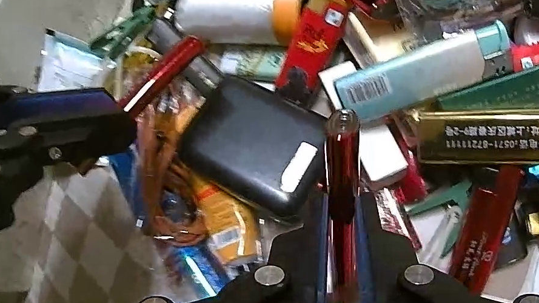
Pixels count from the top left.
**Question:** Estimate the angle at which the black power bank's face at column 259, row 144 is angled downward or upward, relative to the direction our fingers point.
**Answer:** up by 39°

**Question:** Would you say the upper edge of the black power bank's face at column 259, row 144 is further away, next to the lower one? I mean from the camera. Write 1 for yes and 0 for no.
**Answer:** 1

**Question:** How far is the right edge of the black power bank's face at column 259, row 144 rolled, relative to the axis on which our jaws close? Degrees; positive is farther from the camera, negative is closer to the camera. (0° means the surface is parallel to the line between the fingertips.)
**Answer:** -2

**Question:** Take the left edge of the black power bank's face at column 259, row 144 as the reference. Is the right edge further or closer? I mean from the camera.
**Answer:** closer

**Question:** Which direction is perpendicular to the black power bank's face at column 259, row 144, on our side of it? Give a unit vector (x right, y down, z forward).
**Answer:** [-0.21, -0.30, -0.93]

